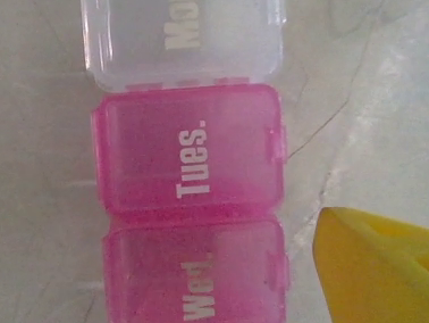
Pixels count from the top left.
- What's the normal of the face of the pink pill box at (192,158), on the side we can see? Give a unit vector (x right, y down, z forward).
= (0.20, 0.33, -0.92)
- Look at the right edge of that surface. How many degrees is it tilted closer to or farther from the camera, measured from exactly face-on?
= Farther by 9°.
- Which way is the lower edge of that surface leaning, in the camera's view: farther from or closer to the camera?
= Farther.
